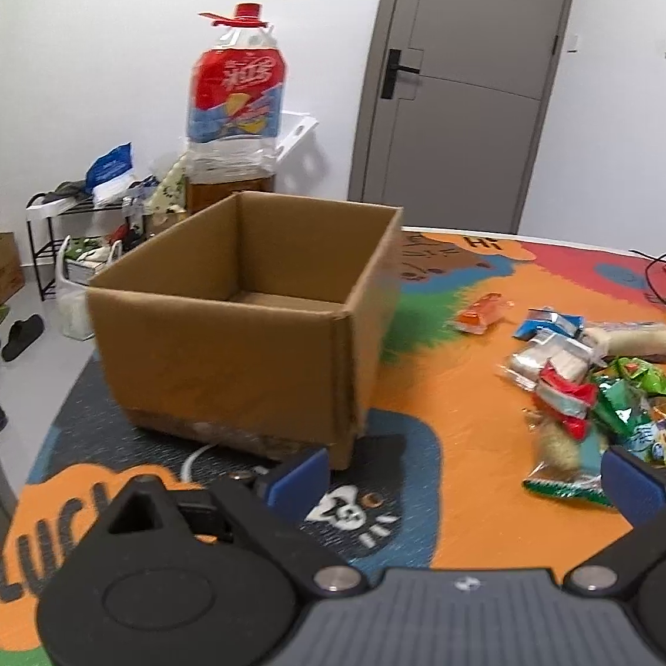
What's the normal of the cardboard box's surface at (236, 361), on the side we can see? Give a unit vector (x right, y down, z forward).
(-0.24, 0.52, -0.82)
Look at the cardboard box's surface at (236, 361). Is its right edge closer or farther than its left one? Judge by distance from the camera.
closer
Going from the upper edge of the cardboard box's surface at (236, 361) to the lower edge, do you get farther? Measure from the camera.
yes
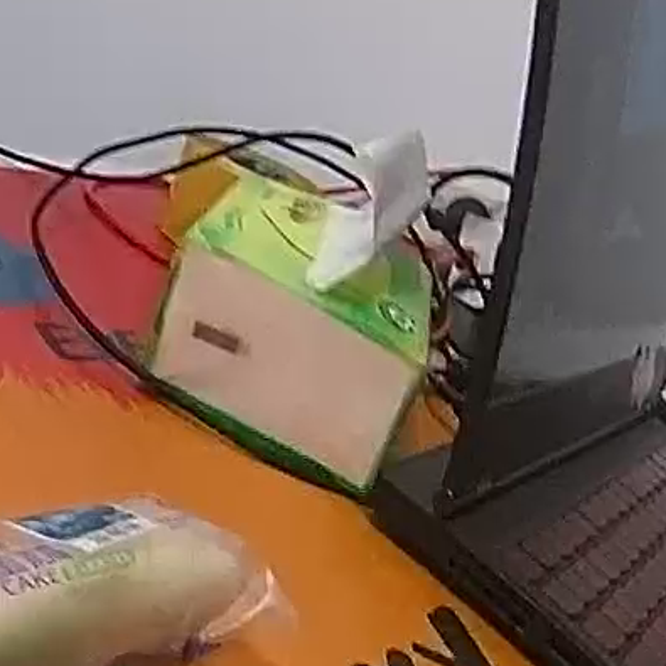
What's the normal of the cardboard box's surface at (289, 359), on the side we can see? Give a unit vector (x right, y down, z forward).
(-0.10, 0.26, -0.96)
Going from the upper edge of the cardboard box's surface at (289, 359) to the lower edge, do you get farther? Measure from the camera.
yes
